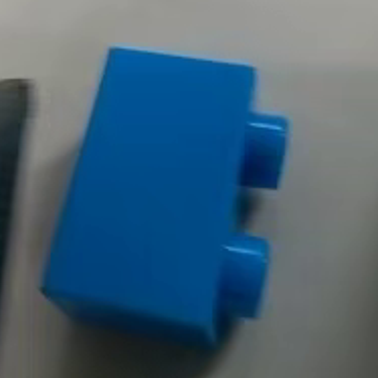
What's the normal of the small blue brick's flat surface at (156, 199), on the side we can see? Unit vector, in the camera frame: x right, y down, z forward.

(-0.09, -0.36, -0.93)

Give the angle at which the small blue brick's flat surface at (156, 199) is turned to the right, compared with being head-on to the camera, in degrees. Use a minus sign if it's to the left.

-8

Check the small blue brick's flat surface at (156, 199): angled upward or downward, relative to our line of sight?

Up.

